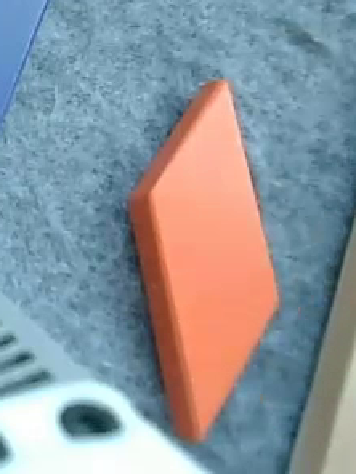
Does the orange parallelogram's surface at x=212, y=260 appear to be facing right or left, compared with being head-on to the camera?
right
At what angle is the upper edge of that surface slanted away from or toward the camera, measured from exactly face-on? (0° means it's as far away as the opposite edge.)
2° away from the camera
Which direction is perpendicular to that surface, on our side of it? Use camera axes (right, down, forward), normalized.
x=0.54, y=-0.05, z=-0.84
